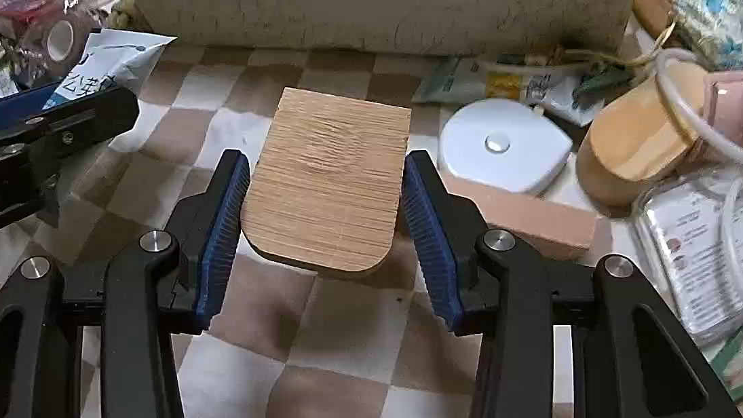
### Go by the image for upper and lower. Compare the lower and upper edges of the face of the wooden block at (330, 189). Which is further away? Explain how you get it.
Normal (right, down, forward): (0.07, -0.36, -0.93)
Result: Upper

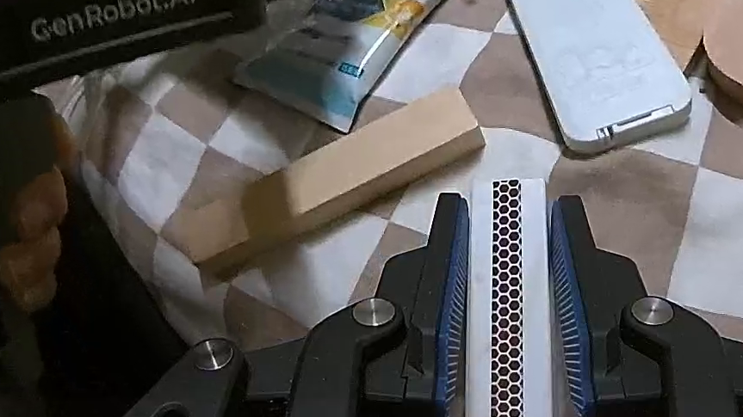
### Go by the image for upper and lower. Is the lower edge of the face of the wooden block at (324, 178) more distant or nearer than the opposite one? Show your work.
Normal (right, down, forward): (-0.38, -0.37, -0.85)
Result: Nearer

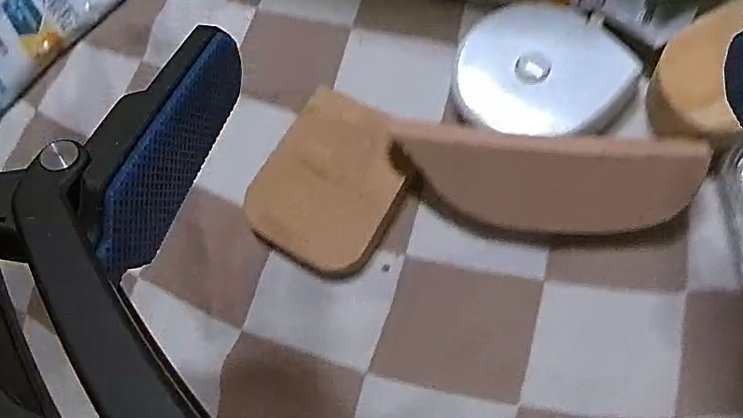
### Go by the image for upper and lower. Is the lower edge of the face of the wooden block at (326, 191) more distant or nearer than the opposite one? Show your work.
Normal (right, down, forward): (-0.22, -0.29, -0.93)
Result: Nearer

